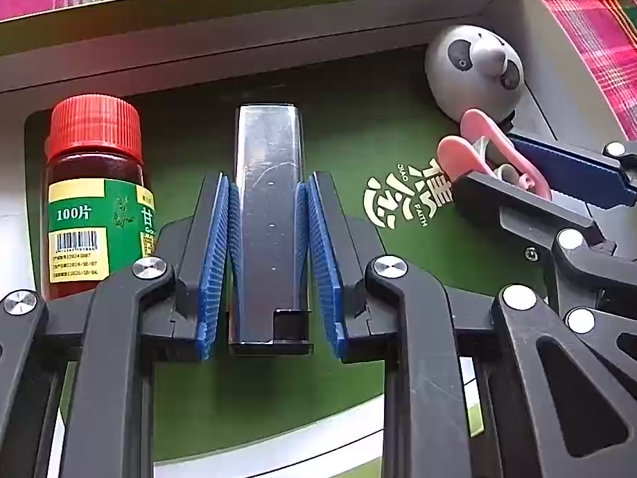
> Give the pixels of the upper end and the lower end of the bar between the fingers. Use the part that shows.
(270, 103) and (270, 355)
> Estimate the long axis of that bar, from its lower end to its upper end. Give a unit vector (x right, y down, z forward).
[-0.05, -0.97, 0.23]
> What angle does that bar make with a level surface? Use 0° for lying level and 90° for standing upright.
0°
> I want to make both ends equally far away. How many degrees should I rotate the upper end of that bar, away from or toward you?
turn it 16° toward me
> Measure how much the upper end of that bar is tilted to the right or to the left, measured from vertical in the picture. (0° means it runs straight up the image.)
0°
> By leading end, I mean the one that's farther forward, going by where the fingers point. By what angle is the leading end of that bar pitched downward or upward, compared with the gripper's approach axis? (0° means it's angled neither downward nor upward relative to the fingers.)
39° upward
